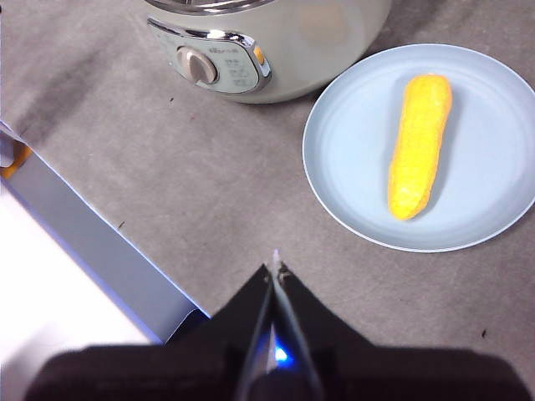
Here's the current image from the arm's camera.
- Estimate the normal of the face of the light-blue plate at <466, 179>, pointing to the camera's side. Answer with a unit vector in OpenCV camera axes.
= x=-0.27, y=-0.34, z=-0.90
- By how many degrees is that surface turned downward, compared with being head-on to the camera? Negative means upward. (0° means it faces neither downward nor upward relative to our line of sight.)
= -23
